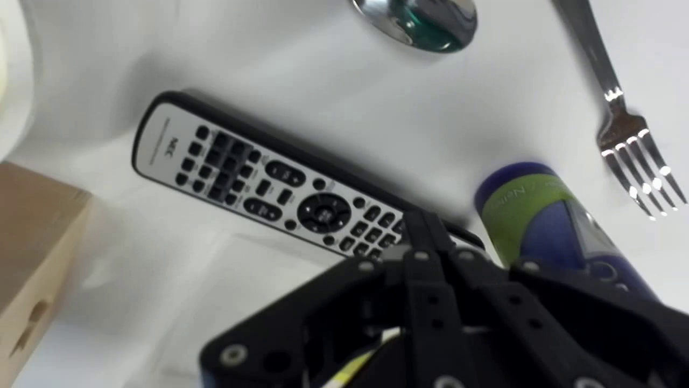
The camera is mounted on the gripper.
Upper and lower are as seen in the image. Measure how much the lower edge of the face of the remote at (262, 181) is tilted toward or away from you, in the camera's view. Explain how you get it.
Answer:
Normal (right, down, forward): (0.07, 0.58, -0.81)
Result: Away from me by 34 degrees.
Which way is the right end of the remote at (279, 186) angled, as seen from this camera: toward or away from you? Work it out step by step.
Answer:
Ends: right (404, 240); left (139, 125)
Axis, left to right (right, down, forward): (0.85, 0.39, 0.35)
Result: Away from me.
